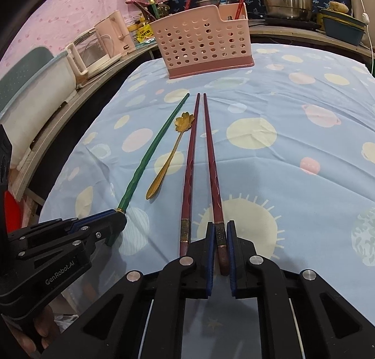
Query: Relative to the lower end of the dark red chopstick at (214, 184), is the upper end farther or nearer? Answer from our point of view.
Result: Farther.
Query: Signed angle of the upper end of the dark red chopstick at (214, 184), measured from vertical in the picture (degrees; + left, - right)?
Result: 7
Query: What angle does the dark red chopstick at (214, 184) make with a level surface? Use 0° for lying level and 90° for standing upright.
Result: 1 deg.
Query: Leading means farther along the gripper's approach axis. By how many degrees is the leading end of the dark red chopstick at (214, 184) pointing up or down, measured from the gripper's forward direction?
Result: Up by 42 deg.
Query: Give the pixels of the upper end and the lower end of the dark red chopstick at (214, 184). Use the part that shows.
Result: (204, 93) and (225, 275)
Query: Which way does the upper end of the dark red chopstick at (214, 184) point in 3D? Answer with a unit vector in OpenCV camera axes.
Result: [0.00, -0.81, 0.59]
